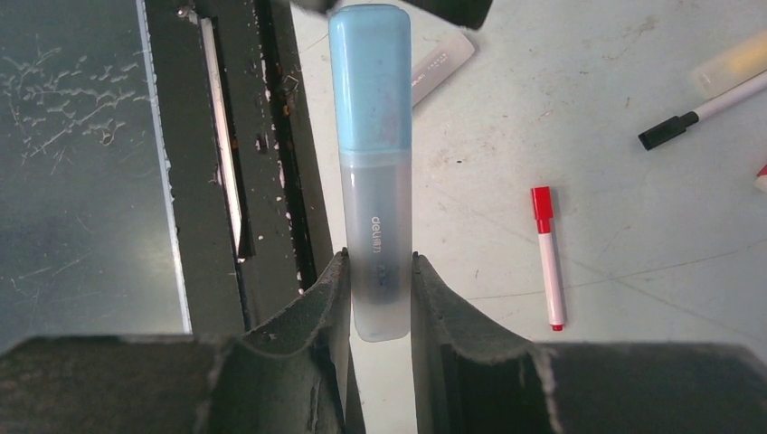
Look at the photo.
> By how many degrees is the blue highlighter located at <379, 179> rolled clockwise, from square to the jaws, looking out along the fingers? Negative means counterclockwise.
-1
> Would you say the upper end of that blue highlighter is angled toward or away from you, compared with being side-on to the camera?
toward
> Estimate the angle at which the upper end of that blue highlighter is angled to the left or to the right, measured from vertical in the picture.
1 deg left
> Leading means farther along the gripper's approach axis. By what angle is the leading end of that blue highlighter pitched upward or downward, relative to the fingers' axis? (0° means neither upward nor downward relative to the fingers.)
59 deg up
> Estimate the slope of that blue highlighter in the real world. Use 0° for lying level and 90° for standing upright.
21 deg
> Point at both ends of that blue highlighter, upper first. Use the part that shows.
<374, 4> and <383, 341>
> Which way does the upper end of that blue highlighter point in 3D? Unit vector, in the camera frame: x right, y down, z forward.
(-0.02, -0.94, -0.34)
